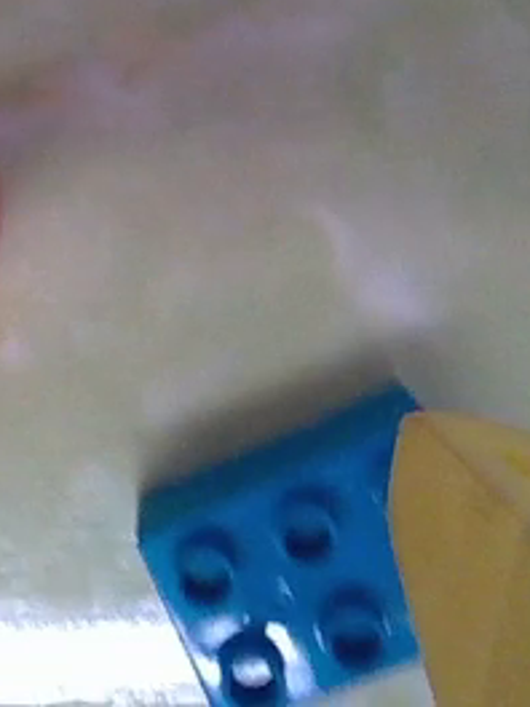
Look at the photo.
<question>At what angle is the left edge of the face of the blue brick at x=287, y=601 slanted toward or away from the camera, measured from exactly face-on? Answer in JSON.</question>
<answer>{"direction": "toward", "degrees": 11}</answer>
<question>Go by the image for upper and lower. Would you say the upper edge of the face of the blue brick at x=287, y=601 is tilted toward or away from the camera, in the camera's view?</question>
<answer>toward</answer>
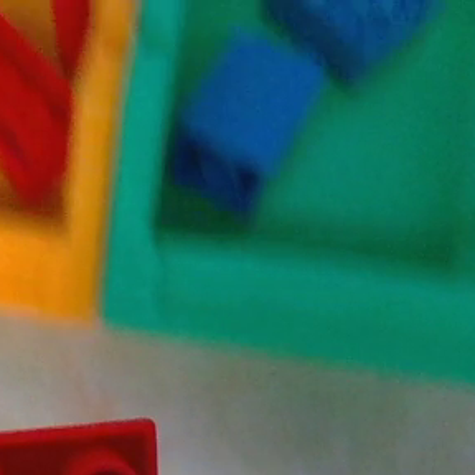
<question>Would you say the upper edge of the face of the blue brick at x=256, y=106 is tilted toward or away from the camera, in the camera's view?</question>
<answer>away</answer>
